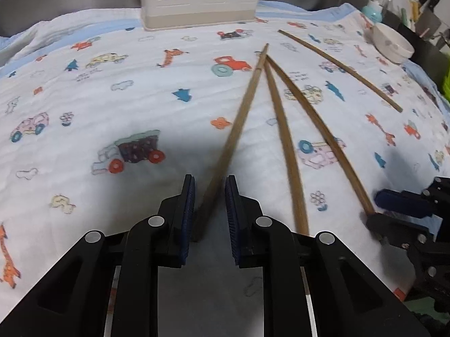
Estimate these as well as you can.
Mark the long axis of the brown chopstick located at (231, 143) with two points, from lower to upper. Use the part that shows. (191, 240) and (267, 43)
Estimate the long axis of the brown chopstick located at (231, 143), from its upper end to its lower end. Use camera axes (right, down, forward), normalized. (-0.31, 0.81, -0.50)
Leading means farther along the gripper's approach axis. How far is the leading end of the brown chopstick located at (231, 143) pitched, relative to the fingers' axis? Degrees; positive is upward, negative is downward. 34
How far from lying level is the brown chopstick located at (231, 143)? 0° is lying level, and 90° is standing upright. 0 degrees.
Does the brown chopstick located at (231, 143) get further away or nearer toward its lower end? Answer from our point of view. Nearer.
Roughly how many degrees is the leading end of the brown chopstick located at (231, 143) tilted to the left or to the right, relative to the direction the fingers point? Right by 24 degrees.
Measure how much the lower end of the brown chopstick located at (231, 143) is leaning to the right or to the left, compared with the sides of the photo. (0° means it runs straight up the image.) Left by 21 degrees.
